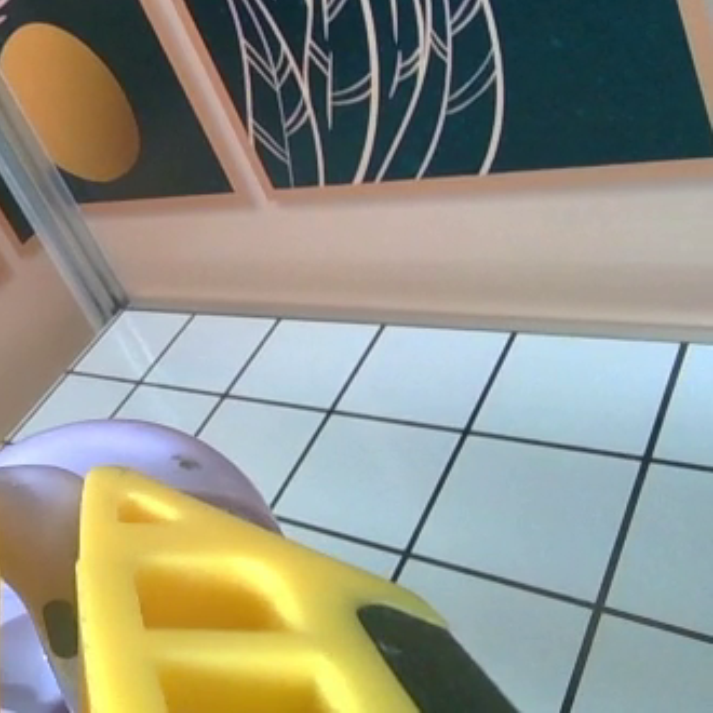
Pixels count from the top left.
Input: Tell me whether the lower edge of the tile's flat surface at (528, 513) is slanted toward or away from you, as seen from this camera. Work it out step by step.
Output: Normal (right, down, forward): x=-0.32, y=-0.73, z=-0.60
Result: toward
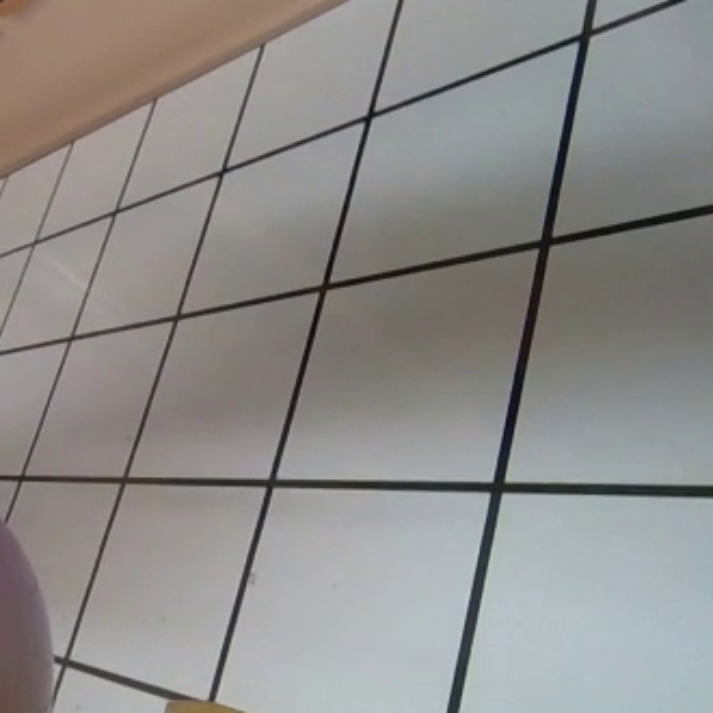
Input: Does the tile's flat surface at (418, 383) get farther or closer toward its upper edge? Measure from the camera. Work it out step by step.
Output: Normal (right, down, forward): x=-0.54, y=-0.47, z=-0.70
Result: farther
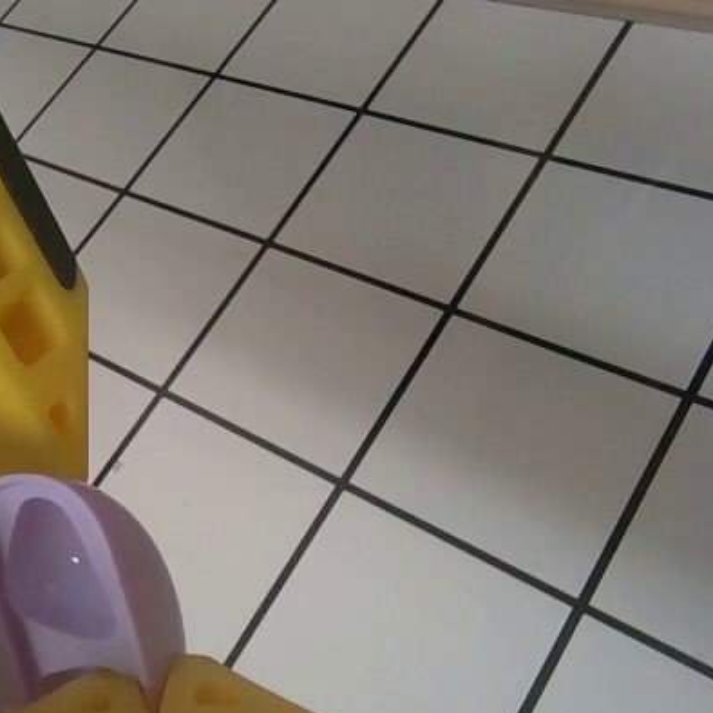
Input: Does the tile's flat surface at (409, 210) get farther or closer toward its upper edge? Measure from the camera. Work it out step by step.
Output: Normal (right, down, forward): x=-0.03, y=-0.51, z=-0.86
Result: farther
